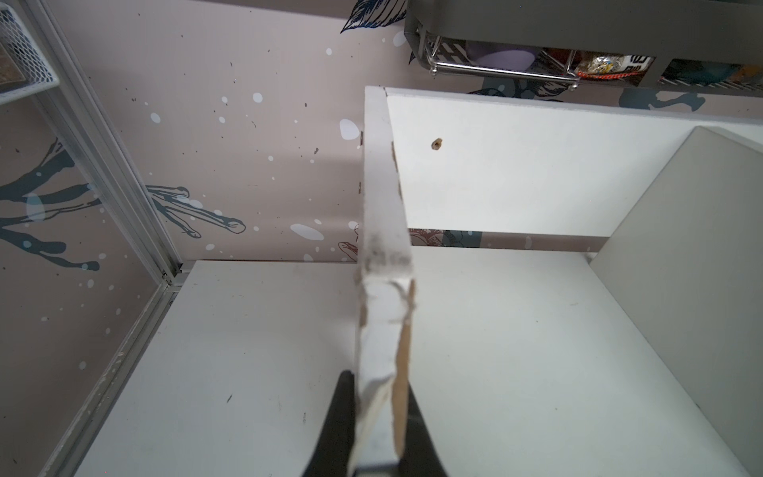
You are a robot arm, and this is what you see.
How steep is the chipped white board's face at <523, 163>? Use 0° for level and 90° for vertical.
89°
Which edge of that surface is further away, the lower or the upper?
The lower edge
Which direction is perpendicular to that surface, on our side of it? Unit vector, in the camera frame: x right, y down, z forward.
[0.06, 0.67, -0.74]
